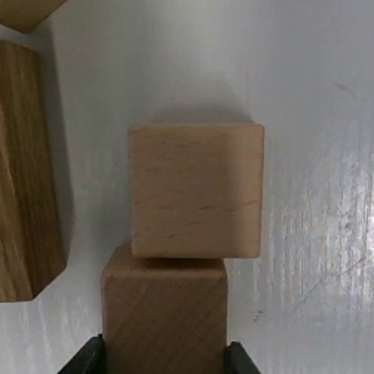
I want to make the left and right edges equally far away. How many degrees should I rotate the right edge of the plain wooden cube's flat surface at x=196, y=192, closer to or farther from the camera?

turn it 3° farther from the camera

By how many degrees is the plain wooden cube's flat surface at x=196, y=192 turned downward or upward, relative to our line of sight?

7° downward

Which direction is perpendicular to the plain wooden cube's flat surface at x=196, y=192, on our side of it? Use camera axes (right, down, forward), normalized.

x=-0.06, y=0.11, z=-0.99

